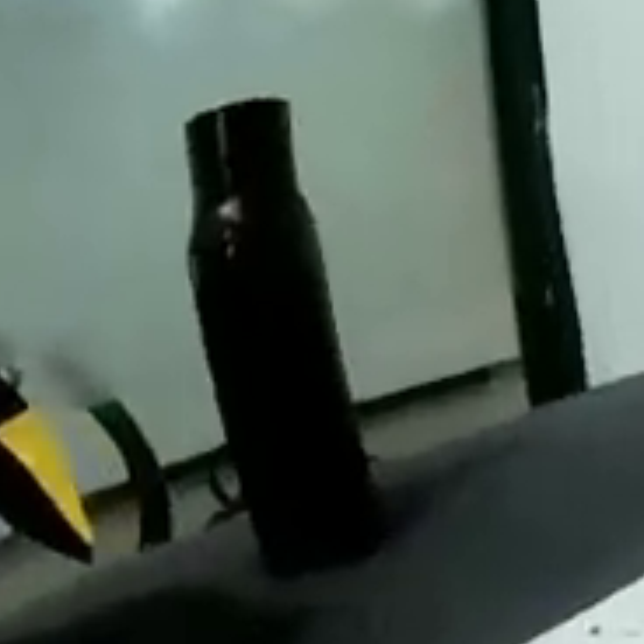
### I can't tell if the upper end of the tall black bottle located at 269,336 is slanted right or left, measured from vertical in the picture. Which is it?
left

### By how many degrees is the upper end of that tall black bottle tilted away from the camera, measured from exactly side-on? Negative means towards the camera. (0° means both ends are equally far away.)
-3

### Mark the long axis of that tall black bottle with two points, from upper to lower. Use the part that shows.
238,101 and 332,566

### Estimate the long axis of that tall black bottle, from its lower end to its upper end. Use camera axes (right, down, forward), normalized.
x=-0.22, y=-0.97, z=-0.04

